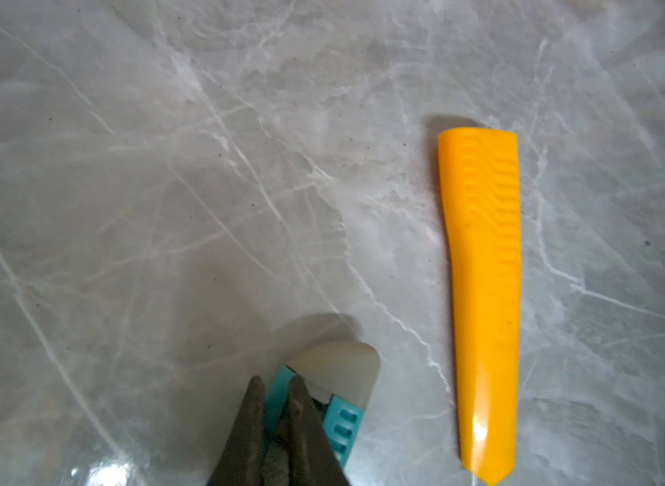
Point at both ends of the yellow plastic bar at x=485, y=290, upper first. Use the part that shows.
x=480, y=122 and x=490, y=485
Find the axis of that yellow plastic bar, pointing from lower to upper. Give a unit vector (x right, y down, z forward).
x=-0.01, y=-1.00, z=0.03
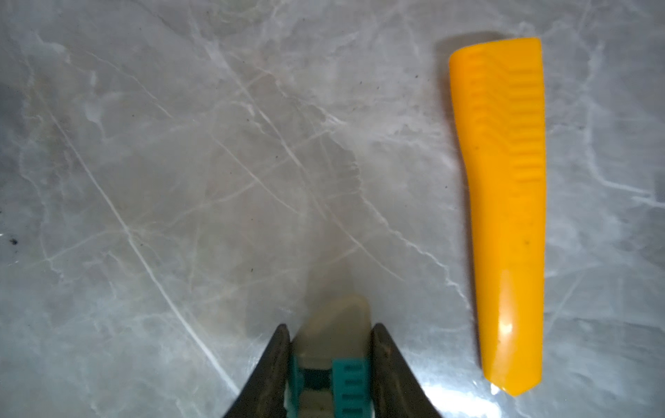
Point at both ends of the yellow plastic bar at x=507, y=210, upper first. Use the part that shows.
x=499, y=33 and x=514, y=396
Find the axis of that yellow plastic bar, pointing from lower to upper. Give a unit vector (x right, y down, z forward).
x=-0.07, y=-1.00, z=-0.05
